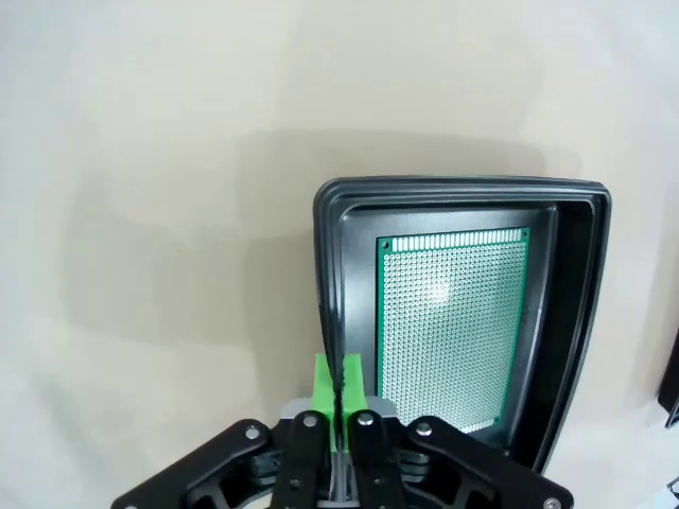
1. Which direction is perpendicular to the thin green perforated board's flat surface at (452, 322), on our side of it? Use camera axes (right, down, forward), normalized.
x=0.19, y=0.26, z=-0.95
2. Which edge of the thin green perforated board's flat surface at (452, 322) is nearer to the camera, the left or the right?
The left edge
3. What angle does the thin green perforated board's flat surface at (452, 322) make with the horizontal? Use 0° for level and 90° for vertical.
2°
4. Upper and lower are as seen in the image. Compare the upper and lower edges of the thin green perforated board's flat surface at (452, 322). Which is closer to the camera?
The upper edge
